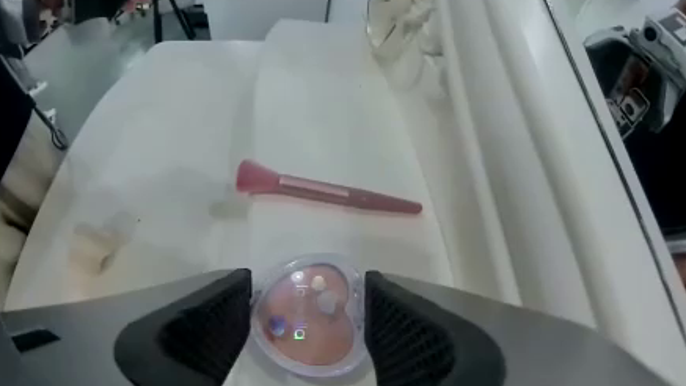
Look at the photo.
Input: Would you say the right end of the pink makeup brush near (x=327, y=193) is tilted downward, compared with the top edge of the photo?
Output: yep
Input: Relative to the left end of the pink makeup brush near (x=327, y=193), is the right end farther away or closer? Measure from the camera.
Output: farther away
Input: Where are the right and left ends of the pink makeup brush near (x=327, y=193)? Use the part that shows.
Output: (x=421, y=209) and (x=236, y=175)
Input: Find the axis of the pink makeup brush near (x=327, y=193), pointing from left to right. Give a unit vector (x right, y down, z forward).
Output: (0.97, 0.17, 0.20)
